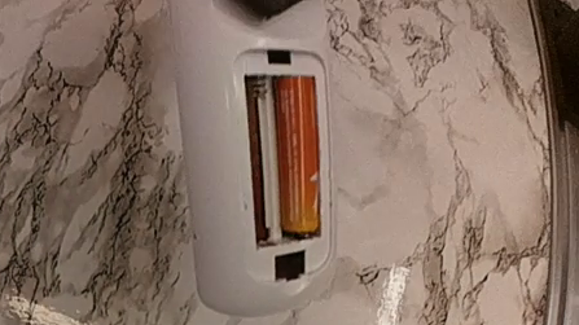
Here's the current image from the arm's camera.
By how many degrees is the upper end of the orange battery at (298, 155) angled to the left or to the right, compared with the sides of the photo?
3° left.
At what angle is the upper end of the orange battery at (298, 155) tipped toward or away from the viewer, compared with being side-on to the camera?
4° toward.
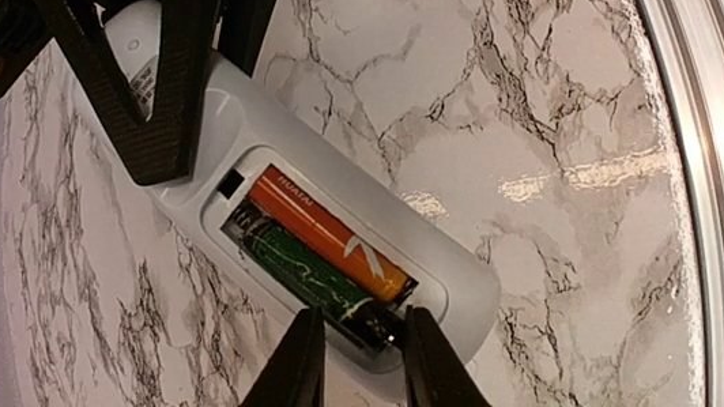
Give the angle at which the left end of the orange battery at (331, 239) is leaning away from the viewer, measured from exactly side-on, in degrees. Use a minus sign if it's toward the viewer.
6
